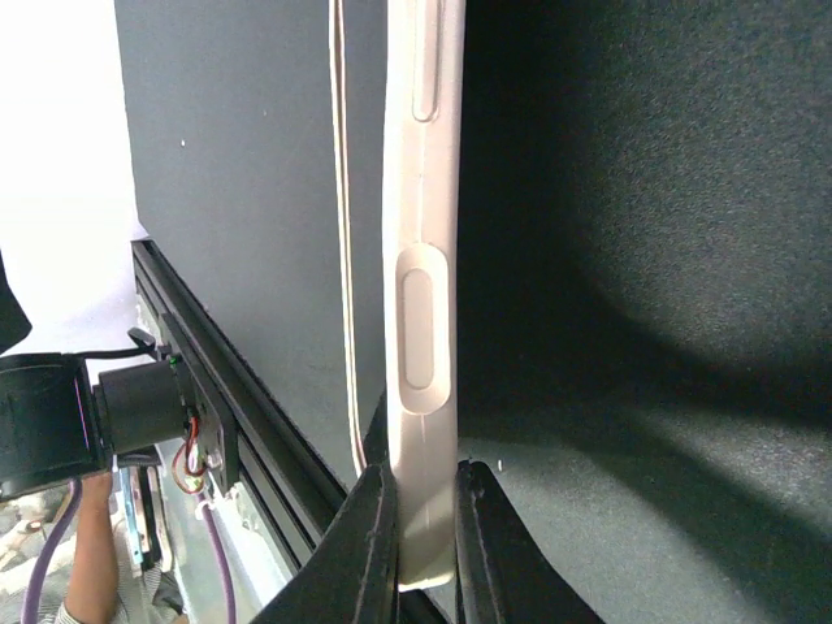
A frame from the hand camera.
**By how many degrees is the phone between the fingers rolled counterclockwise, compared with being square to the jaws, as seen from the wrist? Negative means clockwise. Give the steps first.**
Ends: upper (414, 0); lower (424, 589)
Axis, lower to upper (right, down, forward): x=-0.02, y=-0.99, z=-0.11
Fingers: x=0.01, y=-0.43, z=0.90
Result: 1

